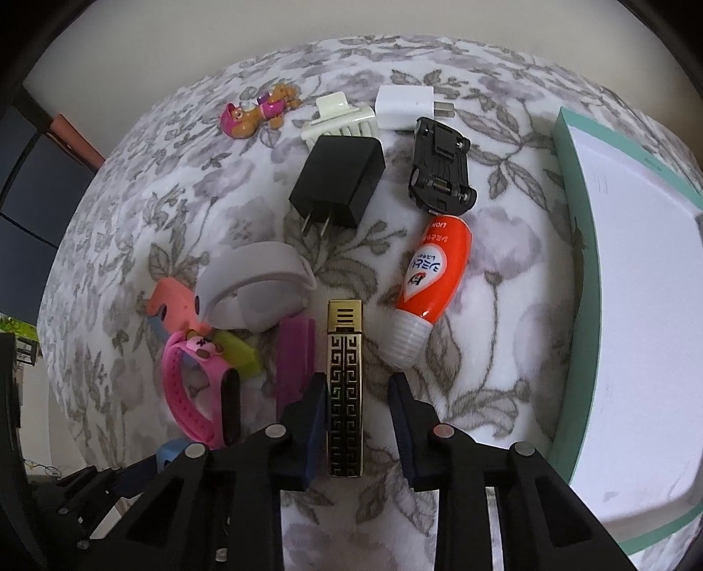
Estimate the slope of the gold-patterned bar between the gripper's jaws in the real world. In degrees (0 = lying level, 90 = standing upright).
3 deg

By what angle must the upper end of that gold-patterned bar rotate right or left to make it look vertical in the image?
0 deg

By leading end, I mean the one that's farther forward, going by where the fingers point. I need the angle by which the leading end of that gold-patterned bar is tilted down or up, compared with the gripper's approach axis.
63 deg up

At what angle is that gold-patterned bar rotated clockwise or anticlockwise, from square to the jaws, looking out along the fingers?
0 deg

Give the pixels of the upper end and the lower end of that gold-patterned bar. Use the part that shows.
(x=345, y=299) and (x=346, y=476)

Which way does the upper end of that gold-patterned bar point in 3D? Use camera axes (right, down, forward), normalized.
[0.00, -0.95, 0.30]

